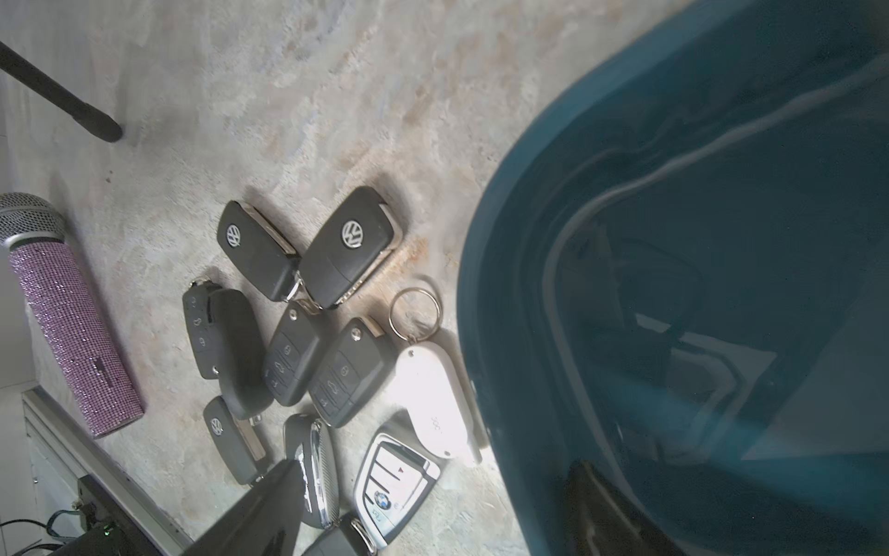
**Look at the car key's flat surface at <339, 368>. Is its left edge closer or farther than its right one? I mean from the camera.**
Farther

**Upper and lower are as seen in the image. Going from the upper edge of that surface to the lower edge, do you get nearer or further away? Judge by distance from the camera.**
Further away

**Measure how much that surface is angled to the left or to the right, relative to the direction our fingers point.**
27° left

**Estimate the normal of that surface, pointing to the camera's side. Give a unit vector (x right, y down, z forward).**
x=-0.41, y=0.11, z=-0.91

